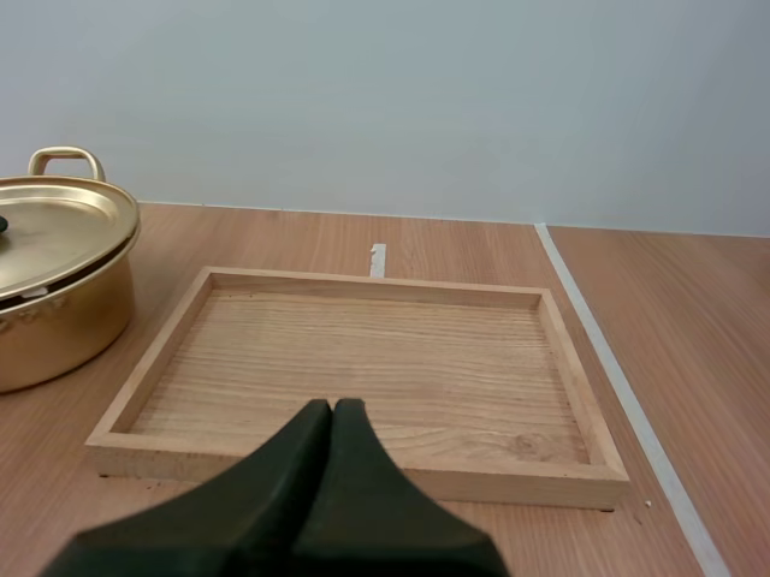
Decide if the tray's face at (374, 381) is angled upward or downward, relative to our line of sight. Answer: Up.
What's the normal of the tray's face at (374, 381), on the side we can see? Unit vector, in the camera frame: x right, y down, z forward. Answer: x=0.05, y=-0.81, z=-0.58
